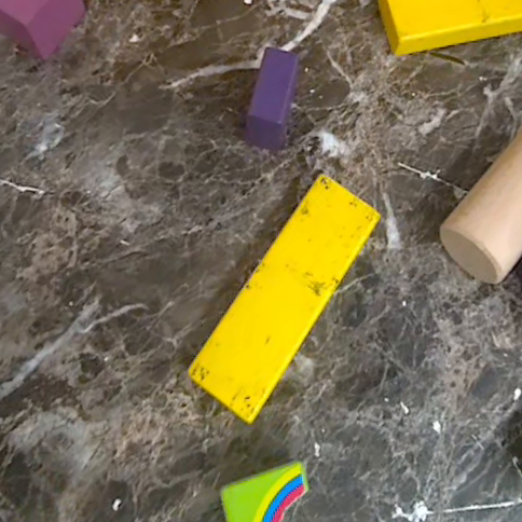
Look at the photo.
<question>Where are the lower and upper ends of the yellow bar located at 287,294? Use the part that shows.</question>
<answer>221,403 and 349,191</answer>
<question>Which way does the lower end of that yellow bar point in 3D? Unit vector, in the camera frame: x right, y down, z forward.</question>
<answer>(-0.55, 0.81, -0.19)</answer>
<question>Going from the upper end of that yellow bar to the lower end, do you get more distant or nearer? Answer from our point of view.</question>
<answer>Nearer.</answer>
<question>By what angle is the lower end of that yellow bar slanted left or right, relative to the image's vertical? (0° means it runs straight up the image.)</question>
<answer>Left by 31°.</answer>
